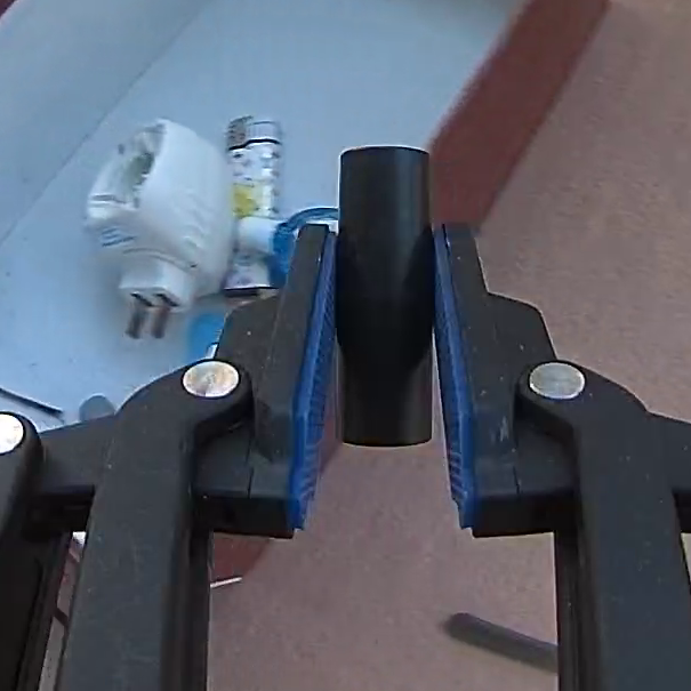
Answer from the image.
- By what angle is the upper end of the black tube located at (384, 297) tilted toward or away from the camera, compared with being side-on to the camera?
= toward the camera by 3°
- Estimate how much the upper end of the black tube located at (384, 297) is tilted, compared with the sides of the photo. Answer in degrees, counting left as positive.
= 1
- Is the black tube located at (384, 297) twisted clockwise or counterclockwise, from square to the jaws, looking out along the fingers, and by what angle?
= counterclockwise by 1°
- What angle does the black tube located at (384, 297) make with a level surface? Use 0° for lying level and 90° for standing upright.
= 20°
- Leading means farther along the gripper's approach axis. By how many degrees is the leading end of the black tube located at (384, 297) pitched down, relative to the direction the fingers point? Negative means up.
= -59
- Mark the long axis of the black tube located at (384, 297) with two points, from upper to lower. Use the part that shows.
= (381, 145) and (386, 447)
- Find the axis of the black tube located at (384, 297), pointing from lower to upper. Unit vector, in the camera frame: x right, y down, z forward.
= [-0.01, -0.99, -0.12]
